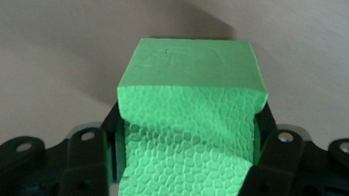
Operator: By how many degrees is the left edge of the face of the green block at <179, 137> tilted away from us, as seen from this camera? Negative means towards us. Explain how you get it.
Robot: Normal (right, down, forward): (-0.08, 0.41, -0.91)
Result: 4
